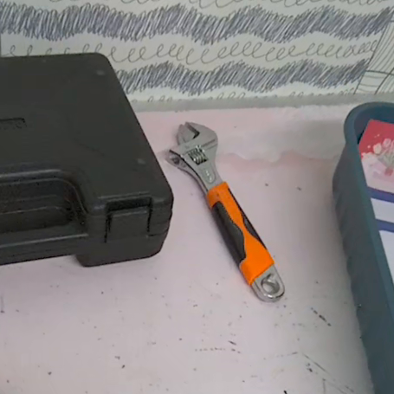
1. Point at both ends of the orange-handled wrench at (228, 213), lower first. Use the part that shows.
(275, 301) and (180, 125)
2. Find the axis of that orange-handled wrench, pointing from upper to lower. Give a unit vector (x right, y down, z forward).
x=0.37, y=0.66, z=-0.65
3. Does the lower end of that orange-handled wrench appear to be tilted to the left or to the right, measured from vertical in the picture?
right
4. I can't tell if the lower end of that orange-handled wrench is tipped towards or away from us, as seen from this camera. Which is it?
towards
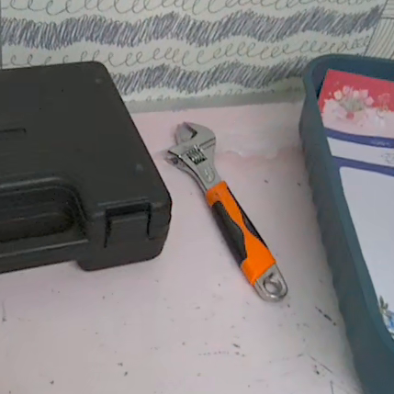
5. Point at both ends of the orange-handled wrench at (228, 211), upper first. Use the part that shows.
(180, 124) and (277, 301)
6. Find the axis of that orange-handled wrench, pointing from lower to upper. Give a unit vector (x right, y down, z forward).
x=-0.37, y=-0.67, z=0.64
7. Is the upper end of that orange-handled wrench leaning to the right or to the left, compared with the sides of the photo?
left
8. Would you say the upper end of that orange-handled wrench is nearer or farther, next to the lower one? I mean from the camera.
farther
